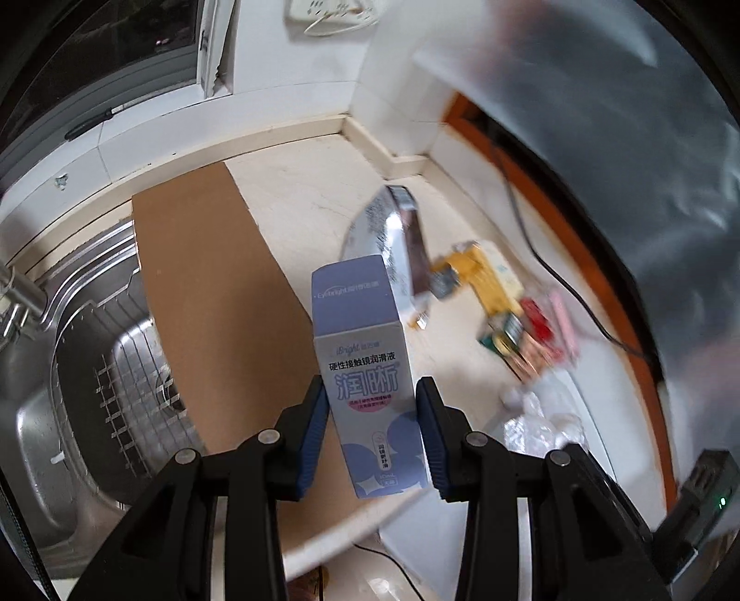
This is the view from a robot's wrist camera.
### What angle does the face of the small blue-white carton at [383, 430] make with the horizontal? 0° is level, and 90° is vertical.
35°

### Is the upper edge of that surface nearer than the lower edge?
yes

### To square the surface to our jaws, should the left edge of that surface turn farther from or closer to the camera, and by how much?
turn it farther from the camera by 3°

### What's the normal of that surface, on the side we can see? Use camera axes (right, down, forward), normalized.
(0.07, 0.08, -0.99)

